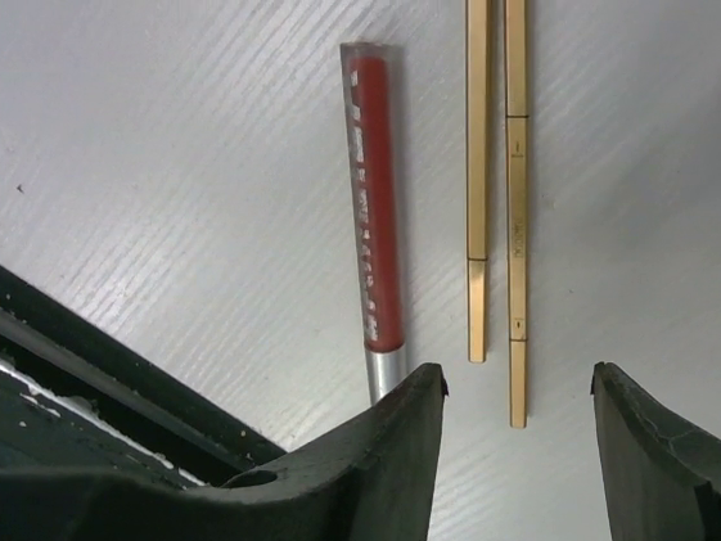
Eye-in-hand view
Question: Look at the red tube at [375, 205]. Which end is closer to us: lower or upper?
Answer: Upper

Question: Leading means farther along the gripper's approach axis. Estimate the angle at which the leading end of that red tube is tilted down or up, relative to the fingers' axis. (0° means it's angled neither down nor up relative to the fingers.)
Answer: 68 degrees up

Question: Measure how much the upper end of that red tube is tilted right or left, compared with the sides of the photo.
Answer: 4 degrees left

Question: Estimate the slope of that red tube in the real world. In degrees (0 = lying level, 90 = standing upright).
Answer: 2 degrees

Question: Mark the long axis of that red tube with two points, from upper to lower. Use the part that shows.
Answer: [365, 44] and [385, 352]

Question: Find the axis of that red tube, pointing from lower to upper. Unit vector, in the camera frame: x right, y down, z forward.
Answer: x=-0.06, y=-0.90, z=-0.42

